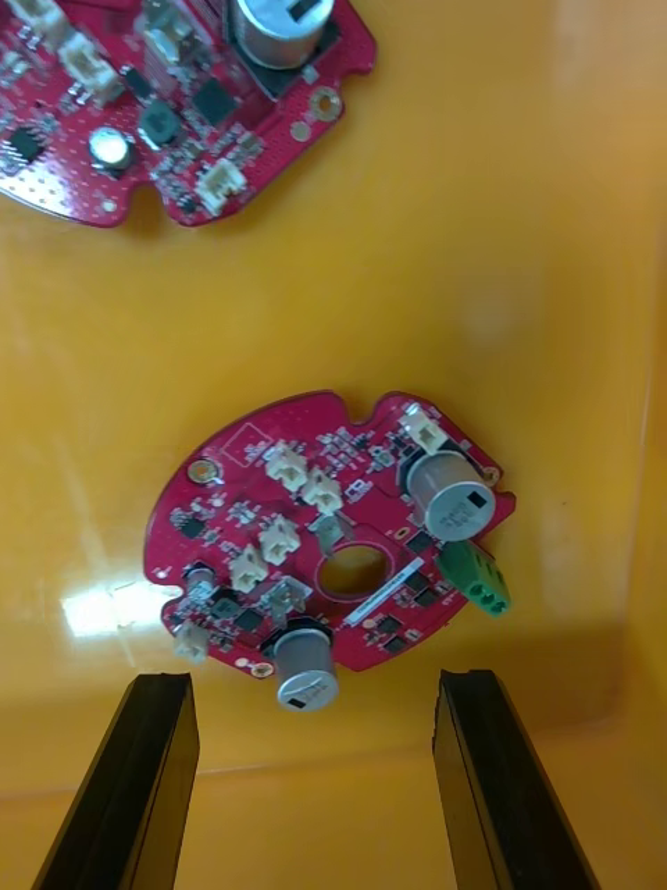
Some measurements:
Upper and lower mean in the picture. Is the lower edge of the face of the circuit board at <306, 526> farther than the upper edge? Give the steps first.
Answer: Normal (right, down, forward): [0.18, 0.48, -0.86]
Result: Yes.
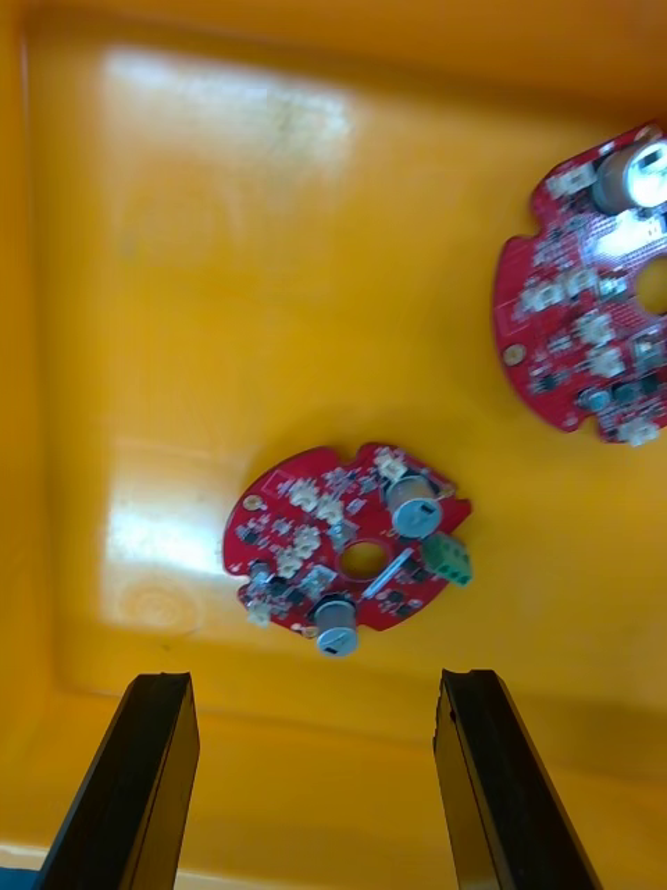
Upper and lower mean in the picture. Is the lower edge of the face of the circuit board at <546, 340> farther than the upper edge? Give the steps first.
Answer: Normal (right, down, forward): [0.08, 0.35, -0.93]
Result: Yes.
